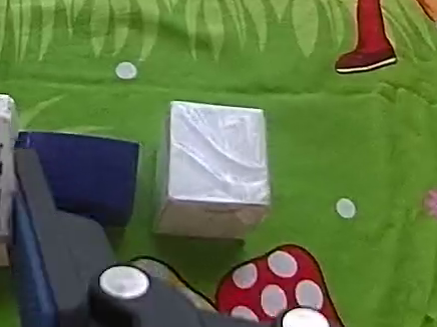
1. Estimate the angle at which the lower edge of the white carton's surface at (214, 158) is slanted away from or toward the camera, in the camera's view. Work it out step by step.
Normal (right, down, forward): (0.24, -0.47, -0.85)
Result: Toward the camera by 29 degrees.
